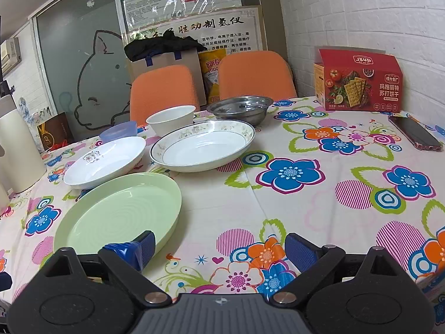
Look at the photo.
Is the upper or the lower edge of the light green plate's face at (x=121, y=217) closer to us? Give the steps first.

Normal (right, down, forward): x=-0.14, y=-0.84, z=-0.52
Result: lower

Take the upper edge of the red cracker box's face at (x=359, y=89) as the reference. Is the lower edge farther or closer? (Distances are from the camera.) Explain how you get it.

Normal (right, down, forward): x=-0.21, y=0.51, z=-0.84
Result: farther

